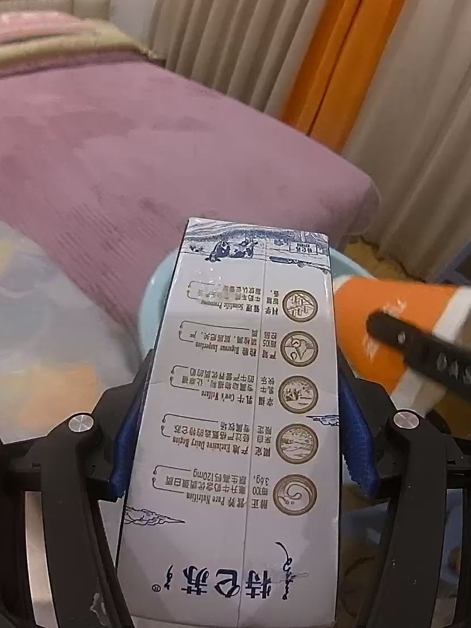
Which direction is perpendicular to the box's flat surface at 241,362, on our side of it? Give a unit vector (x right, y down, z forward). [0.07, -0.54, -0.84]
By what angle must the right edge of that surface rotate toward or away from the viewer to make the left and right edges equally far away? Turn it 6° toward the viewer.
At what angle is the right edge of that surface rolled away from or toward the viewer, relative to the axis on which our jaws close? 5° away.
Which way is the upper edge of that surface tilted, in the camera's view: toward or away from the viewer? Away.
